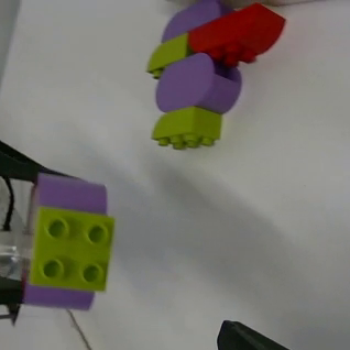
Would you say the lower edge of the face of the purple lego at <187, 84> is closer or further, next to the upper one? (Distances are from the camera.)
closer
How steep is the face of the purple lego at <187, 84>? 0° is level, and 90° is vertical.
1 deg
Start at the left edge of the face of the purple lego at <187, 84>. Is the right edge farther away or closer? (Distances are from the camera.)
closer
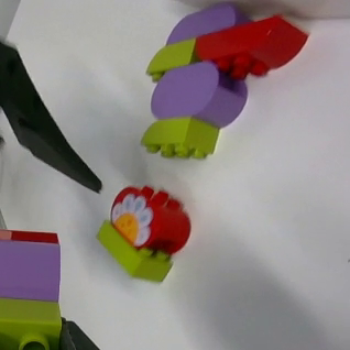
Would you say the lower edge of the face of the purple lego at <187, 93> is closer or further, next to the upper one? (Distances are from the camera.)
closer
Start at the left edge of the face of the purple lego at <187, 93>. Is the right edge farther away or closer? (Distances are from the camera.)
closer
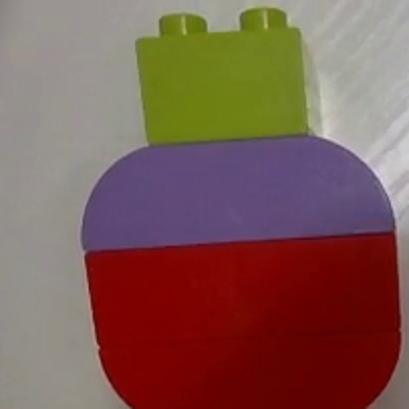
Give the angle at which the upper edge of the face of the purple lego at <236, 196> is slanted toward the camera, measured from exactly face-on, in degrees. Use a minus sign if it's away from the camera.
-6
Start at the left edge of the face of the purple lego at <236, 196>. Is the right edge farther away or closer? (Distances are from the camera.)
closer
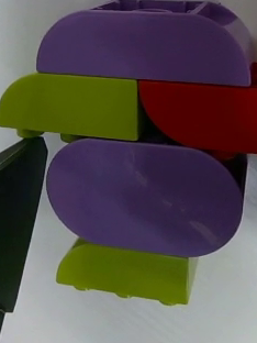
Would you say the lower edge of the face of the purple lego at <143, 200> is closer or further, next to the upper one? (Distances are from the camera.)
further
